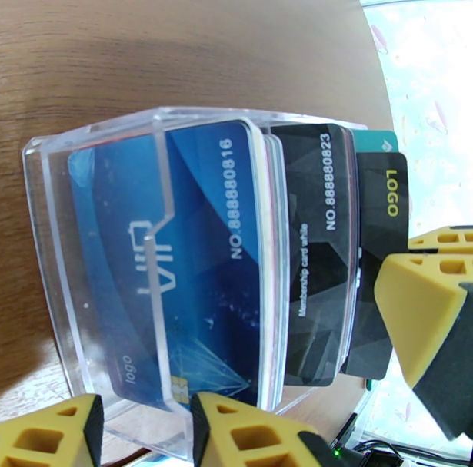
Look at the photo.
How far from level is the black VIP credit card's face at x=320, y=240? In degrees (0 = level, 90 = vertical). 49 degrees.
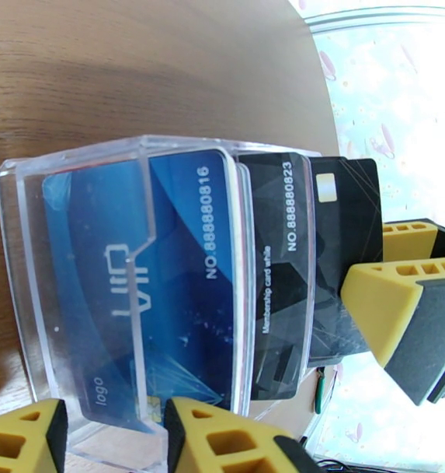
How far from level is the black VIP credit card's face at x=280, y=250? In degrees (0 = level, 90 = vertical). 45 degrees.
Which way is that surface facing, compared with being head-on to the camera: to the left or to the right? To the right.
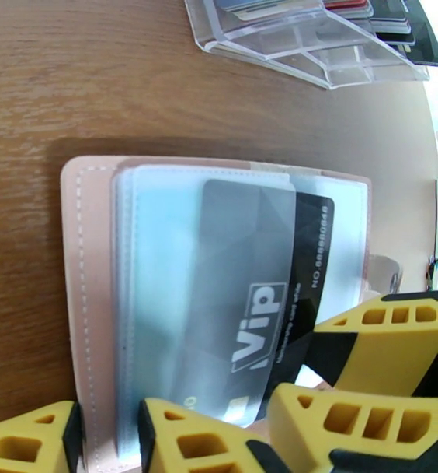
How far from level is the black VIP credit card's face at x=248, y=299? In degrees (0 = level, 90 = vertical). 8 degrees.
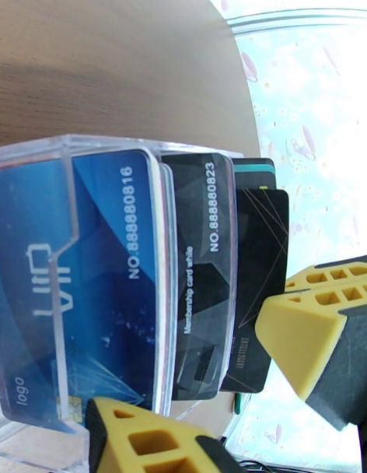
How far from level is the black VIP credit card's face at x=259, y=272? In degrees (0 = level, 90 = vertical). 66 degrees.
